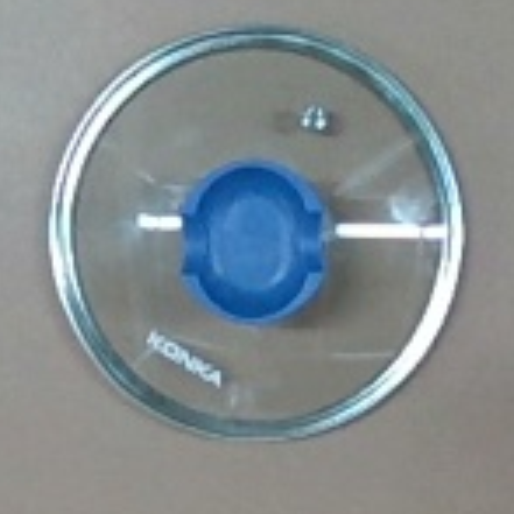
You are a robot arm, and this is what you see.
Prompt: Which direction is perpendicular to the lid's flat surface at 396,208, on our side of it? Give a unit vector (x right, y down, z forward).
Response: [-0.02, 0.02, -1.00]

